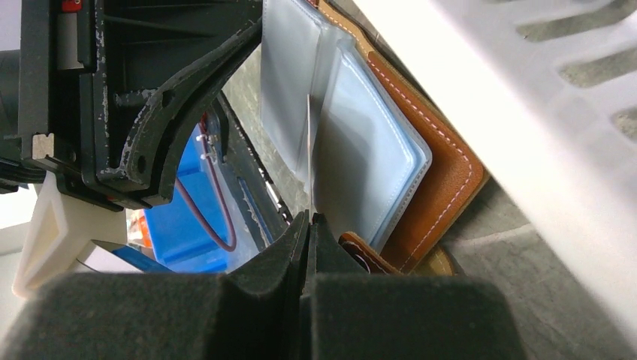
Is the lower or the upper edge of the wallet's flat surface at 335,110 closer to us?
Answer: the upper edge
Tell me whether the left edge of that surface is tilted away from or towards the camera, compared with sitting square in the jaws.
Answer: away from the camera
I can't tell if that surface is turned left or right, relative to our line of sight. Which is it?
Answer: left
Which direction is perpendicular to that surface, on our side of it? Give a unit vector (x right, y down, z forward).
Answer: x=-0.85, y=0.25, z=-0.46
